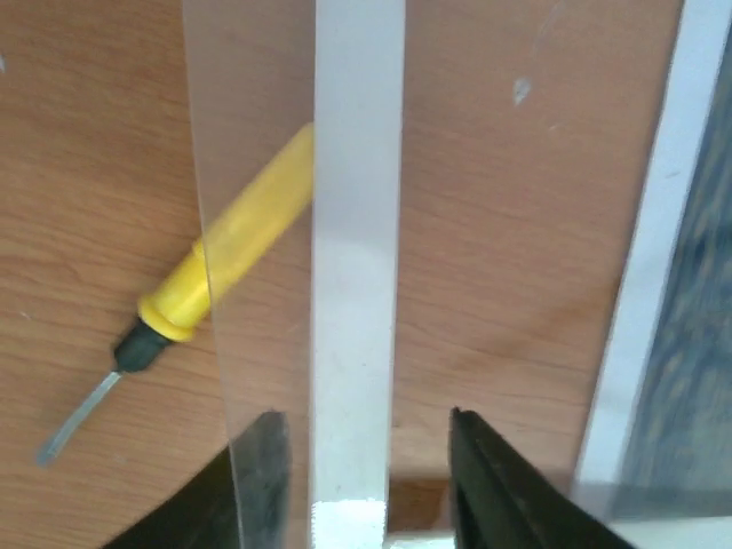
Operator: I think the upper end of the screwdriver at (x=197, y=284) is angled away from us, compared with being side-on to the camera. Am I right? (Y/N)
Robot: N
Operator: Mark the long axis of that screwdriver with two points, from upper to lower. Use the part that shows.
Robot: (x=328, y=140) and (x=36, y=462)
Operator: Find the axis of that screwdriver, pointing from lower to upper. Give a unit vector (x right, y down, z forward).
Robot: [0.70, -0.65, -0.29]
